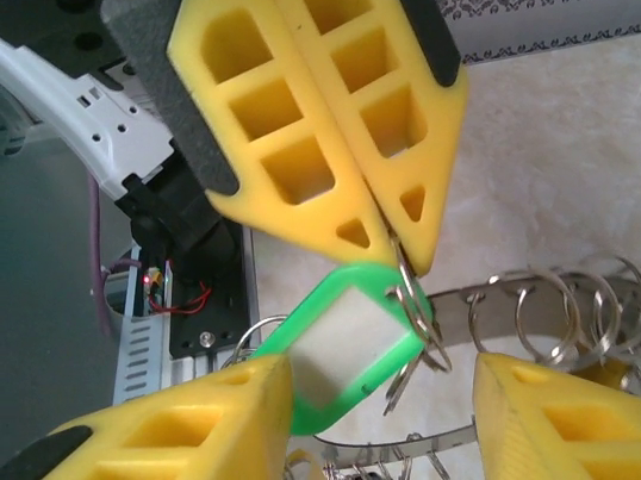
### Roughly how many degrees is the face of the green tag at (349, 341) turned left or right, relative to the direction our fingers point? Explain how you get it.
Normal (right, down, forward): x=-0.12, y=0.31, z=-0.94
Fingers: x=0.11, y=-0.51, z=0.85
Result: 0 degrees.

